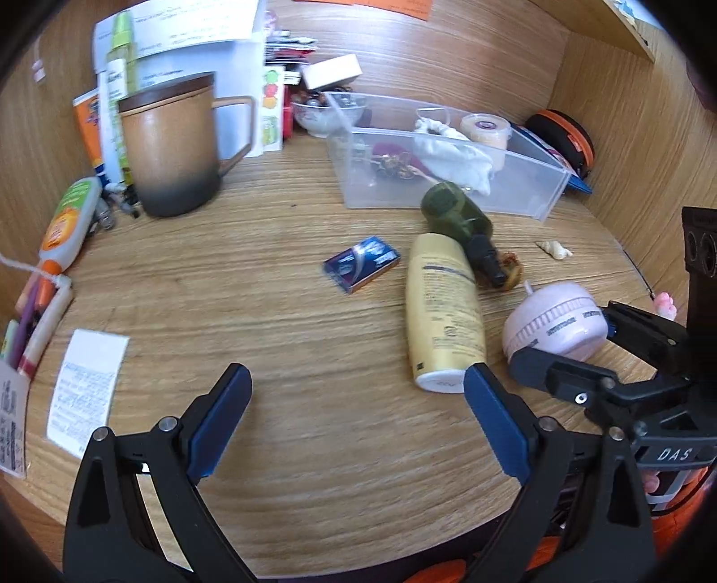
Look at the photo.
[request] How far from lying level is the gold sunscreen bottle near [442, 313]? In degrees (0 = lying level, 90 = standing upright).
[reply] 1°.
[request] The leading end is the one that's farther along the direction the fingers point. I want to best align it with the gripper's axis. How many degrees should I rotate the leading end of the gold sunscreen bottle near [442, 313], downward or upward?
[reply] Turn it 35° downward.
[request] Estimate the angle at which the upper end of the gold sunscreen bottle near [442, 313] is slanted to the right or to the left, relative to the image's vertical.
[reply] 3° to the left.
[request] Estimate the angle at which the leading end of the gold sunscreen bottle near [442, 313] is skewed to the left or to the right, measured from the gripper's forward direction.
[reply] 11° to the right.
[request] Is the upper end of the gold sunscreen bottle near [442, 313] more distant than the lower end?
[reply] Yes.
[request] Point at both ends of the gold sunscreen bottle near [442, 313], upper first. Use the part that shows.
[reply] [436, 232] and [443, 393]
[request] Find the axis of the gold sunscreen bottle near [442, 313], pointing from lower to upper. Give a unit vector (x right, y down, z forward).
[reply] [0.15, -0.76, 0.63]
